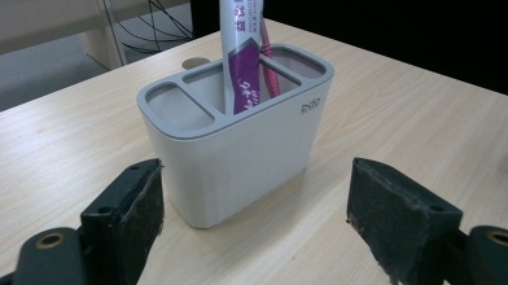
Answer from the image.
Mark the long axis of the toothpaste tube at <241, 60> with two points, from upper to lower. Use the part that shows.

<241, 0> and <241, 113>

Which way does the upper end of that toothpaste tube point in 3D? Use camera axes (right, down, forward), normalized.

x=0.01, y=-0.95, z=-0.31

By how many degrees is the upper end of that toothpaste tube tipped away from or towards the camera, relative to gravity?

23 degrees away from the camera

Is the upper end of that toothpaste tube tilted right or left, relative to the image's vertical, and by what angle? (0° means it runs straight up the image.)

0 degrees

